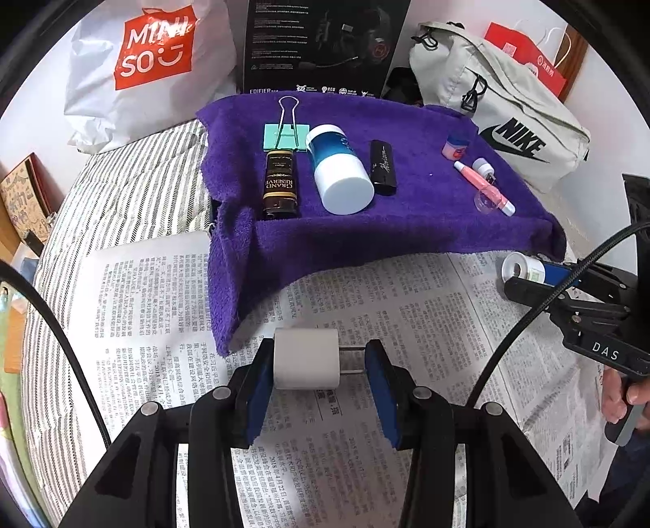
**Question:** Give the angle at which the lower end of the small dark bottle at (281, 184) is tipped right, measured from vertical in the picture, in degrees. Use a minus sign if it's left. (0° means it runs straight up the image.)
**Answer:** -2

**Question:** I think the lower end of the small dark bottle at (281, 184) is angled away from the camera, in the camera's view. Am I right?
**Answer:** No

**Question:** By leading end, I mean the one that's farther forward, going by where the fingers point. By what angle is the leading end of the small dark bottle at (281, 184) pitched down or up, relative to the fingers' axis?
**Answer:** 47 deg up

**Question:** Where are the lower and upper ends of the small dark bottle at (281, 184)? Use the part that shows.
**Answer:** (280, 219) and (282, 149)

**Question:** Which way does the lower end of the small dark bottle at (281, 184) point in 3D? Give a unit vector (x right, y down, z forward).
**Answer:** x=0.09, y=0.85, z=-0.52

